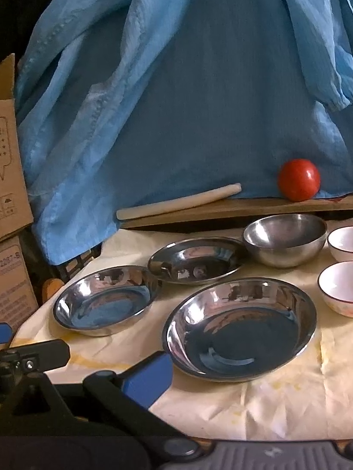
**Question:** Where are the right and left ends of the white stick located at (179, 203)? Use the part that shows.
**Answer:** (241, 190) and (117, 218)

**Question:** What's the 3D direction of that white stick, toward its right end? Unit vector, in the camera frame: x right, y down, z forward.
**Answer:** x=0.96, y=-0.20, z=-0.22

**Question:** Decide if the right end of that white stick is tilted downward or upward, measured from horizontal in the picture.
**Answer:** up

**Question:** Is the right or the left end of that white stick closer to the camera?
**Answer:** right

